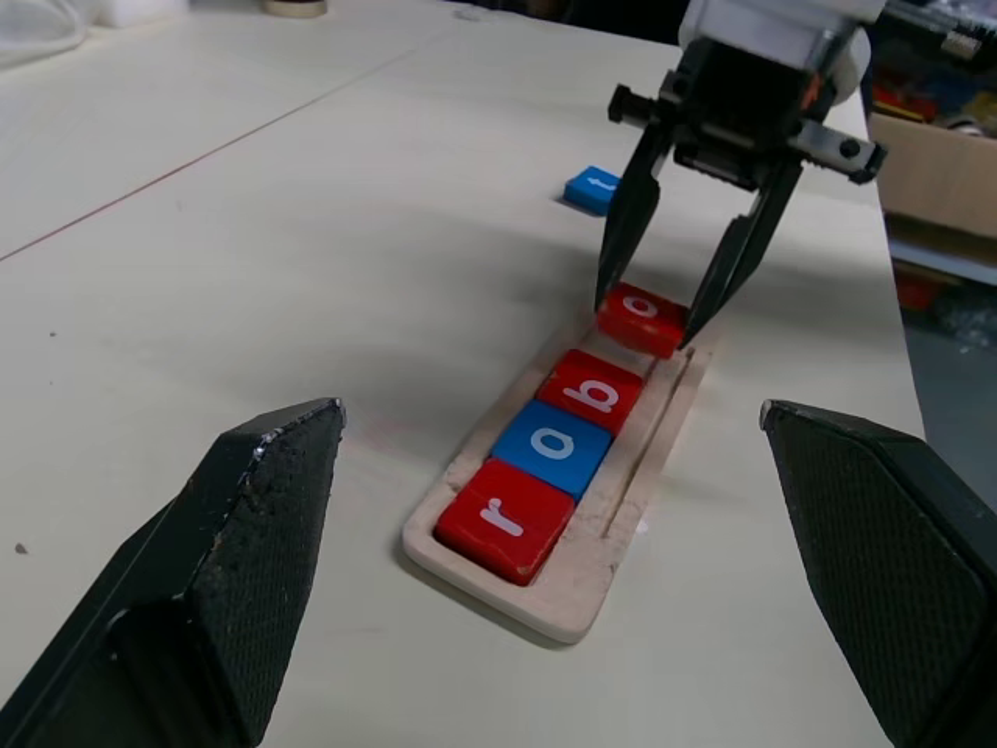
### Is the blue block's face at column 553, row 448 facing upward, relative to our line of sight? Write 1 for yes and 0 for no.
1

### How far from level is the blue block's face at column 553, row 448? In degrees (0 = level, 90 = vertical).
1°

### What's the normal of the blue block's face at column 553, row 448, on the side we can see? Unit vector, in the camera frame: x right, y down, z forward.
(0.13, -0.74, -0.66)

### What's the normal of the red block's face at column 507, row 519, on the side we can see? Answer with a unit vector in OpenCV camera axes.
(0.12, -0.73, -0.67)

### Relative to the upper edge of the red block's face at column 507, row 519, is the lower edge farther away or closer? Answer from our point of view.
Closer

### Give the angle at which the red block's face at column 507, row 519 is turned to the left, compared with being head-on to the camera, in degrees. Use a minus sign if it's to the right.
-9

